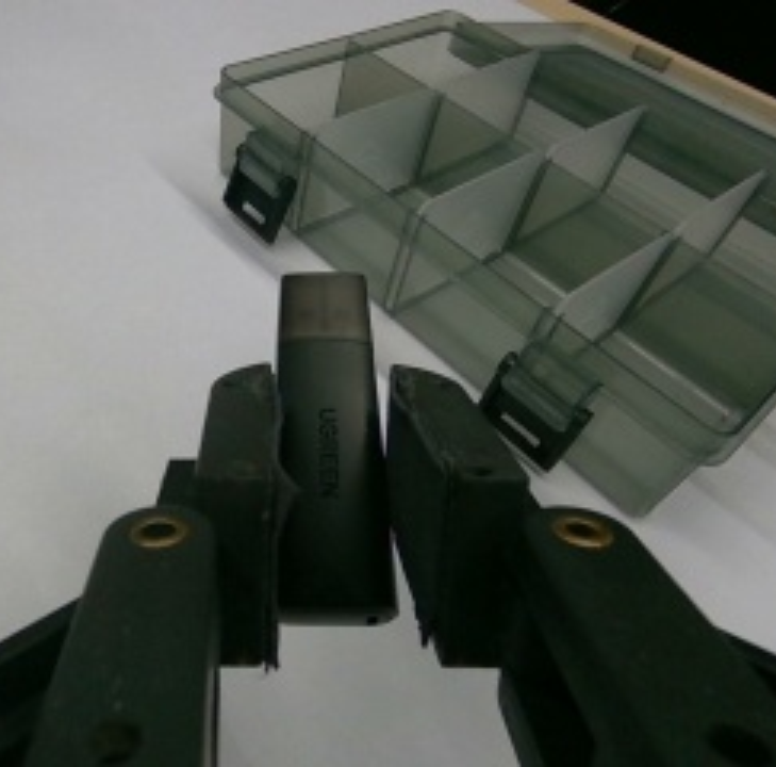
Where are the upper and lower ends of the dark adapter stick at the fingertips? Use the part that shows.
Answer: <318, 273> and <344, 623>
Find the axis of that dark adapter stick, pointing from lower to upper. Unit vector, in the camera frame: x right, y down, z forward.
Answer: [-0.10, -0.90, 0.43]
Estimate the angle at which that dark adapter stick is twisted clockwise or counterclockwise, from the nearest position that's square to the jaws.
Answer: counterclockwise by 3 deg
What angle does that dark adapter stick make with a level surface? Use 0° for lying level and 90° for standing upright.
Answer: 14 deg
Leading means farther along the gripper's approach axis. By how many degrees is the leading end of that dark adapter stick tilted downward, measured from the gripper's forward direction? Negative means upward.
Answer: -46
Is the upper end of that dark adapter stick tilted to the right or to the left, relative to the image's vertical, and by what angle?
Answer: to the left by 4 deg
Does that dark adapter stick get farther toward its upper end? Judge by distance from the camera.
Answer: yes
